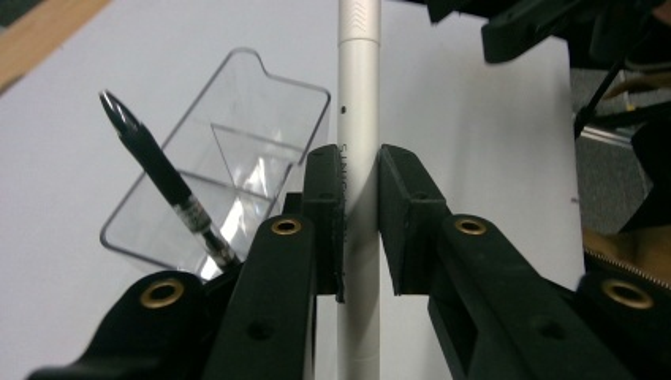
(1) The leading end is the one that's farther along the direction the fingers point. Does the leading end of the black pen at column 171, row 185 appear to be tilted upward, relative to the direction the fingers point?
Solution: No.
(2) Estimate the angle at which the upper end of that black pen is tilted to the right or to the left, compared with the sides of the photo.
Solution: To the left by 36°.
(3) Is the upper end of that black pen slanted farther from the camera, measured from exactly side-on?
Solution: No.
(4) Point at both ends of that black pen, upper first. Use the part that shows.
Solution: column 102, row 92 and column 231, row 267
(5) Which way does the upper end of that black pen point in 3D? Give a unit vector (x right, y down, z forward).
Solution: x=-0.29, y=-0.76, z=-0.58
